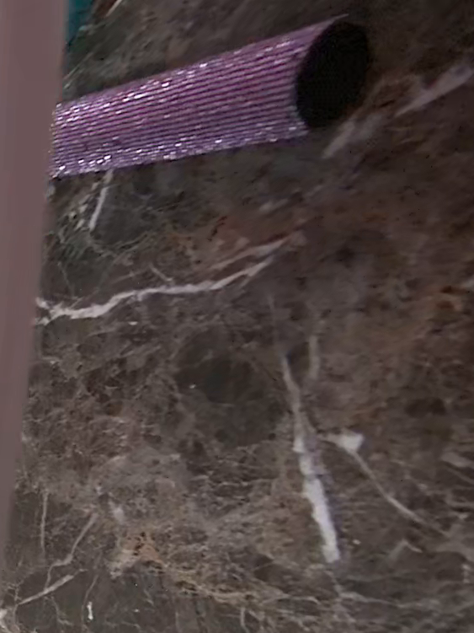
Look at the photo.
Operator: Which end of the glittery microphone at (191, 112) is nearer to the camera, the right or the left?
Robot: right
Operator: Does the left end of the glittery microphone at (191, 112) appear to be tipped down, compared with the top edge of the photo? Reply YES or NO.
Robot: YES
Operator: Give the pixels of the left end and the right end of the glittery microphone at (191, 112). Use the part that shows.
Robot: (52, 146) and (369, 67)
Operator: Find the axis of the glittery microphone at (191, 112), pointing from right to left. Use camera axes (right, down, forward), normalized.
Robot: [-0.73, -0.18, 0.66]
